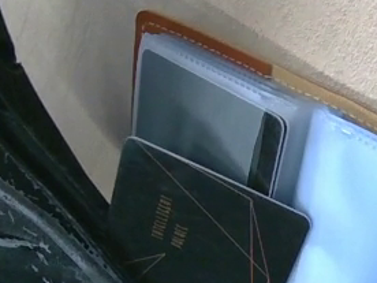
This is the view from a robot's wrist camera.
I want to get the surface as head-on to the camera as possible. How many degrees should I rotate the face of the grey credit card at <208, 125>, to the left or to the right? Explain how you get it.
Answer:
Normal (right, down, forward): (-0.74, 0.15, -0.66)
Result: turn it 46 deg to the right
